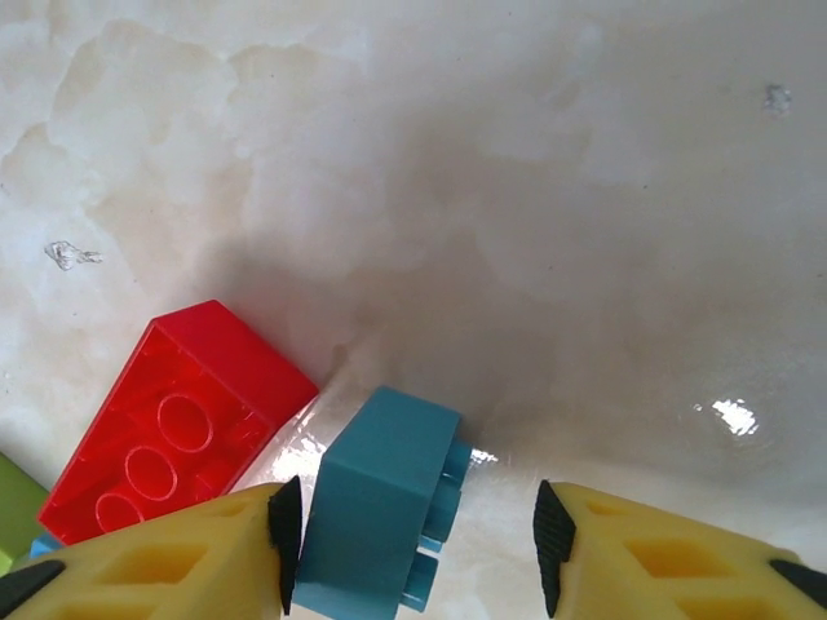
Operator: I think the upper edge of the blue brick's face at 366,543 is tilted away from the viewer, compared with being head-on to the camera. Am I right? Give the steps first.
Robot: Normal (right, down, forward): (-0.16, 0.17, -0.97)
Result: no
